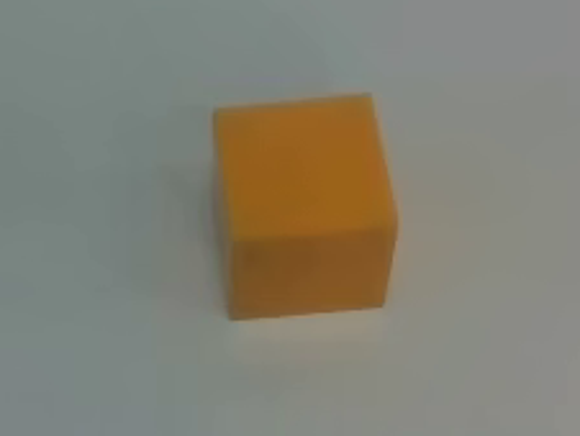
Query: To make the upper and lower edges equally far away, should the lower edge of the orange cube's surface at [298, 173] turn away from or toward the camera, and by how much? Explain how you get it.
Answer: Normal (right, down, forward): (0.04, -0.55, -0.84)
Result: Turn it away from the camera by 35 deg
